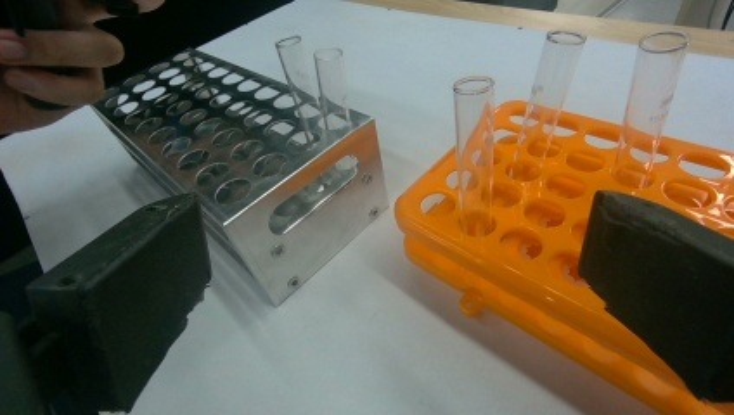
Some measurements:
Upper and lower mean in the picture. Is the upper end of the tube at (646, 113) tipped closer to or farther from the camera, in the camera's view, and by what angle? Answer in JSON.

{"direction": "closer", "degrees": 42}

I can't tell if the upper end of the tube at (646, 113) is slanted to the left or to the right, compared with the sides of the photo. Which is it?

right

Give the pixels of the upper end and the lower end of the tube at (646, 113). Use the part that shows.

(665, 31) and (629, 187)

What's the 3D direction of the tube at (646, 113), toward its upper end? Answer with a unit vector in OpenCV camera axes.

(-0.36, -0.60, -0.72)

